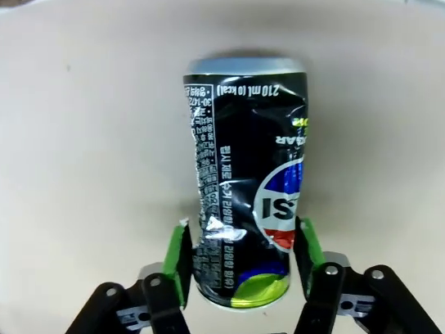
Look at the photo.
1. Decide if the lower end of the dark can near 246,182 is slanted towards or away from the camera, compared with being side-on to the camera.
Away.
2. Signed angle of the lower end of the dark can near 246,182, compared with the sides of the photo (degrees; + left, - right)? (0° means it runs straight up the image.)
2
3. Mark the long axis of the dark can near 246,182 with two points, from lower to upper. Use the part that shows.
241,308 and 249,56
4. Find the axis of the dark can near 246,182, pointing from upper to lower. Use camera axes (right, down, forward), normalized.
x=0.00, y=0.94, z=0.33
